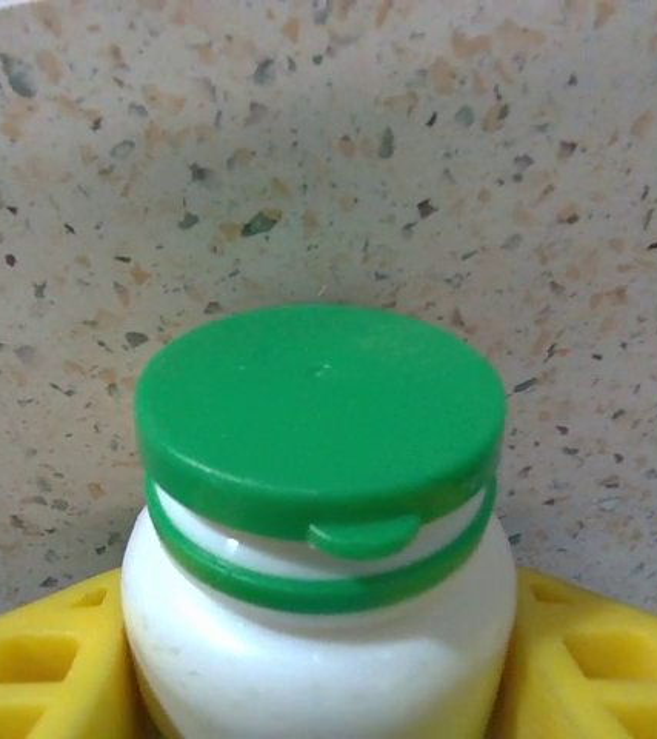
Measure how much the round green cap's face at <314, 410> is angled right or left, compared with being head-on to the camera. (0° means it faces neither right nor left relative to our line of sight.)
0°
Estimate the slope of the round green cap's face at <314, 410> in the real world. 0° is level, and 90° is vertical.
87°
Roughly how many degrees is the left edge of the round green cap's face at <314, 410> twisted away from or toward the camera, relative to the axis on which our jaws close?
Toward the camera by 1°
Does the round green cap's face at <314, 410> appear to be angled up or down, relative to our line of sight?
Up
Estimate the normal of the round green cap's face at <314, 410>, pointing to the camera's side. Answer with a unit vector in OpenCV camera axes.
(0.01, -0.84, -0.54)
